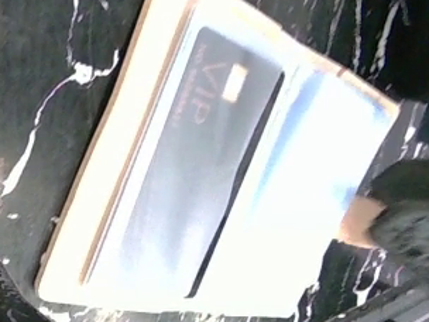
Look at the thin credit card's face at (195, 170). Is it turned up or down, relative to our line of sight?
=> Down
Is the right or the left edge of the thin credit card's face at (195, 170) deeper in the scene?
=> The right edge
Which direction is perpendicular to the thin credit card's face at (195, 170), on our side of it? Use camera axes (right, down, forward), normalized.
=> (0.76, 0.29, -0.58)
